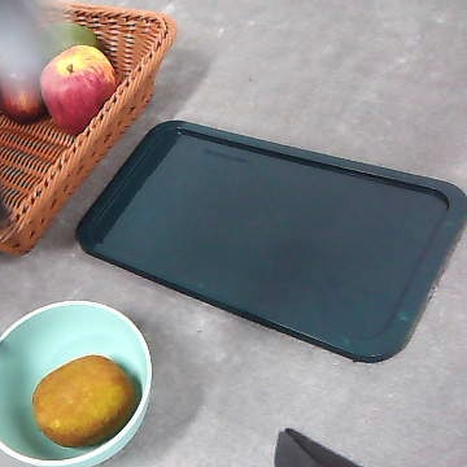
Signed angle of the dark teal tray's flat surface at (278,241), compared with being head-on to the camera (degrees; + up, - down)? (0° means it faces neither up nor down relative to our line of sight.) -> 39
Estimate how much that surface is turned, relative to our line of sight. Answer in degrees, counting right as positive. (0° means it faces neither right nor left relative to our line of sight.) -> -1
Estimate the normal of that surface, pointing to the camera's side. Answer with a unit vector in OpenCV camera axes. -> x=-0.06, y=-0.64, z=-0.77
